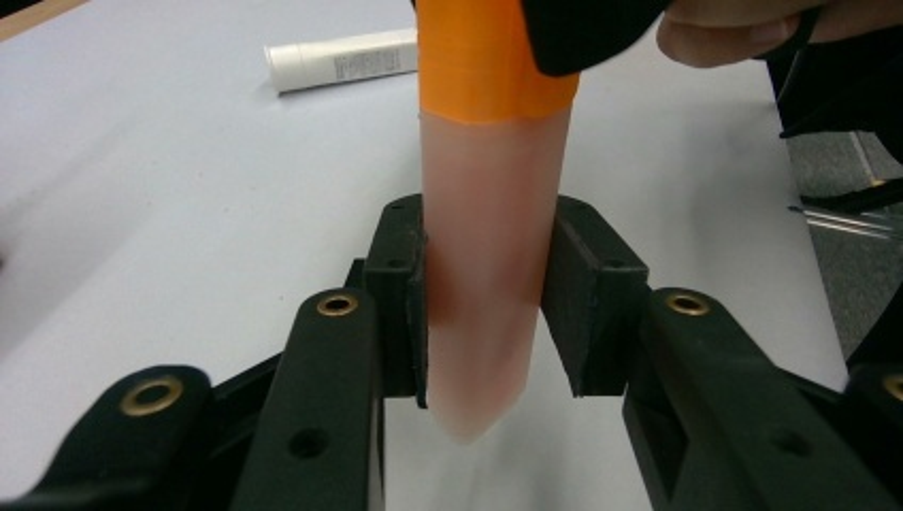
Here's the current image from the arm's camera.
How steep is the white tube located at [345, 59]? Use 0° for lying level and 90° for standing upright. 3°
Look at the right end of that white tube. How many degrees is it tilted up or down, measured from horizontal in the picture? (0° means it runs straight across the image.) 8° up
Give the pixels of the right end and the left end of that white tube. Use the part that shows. [418, 49] and [269, 71]
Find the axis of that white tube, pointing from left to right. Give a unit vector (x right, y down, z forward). x=0.94, y=-0.25, z=0.25
